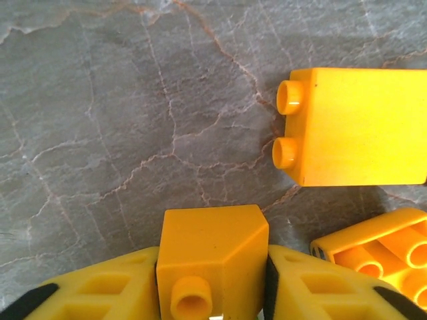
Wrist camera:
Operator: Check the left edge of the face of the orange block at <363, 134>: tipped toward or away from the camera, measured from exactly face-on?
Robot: toward
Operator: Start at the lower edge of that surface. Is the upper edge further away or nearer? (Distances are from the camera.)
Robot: nearer
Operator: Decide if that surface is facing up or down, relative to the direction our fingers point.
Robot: up
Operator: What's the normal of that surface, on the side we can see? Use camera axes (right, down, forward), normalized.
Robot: [0.09, 0.27, -0.96]
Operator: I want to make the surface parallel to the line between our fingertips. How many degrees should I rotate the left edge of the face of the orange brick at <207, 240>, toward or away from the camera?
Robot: 0 degrees
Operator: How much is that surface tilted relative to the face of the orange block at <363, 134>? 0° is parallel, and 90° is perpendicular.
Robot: 84 degrees
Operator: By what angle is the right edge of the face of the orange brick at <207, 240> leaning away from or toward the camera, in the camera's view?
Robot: toward by 3 degrees
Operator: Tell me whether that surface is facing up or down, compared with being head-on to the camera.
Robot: up
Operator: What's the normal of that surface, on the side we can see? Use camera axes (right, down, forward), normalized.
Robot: [-0.02, -0.92, -0.38]
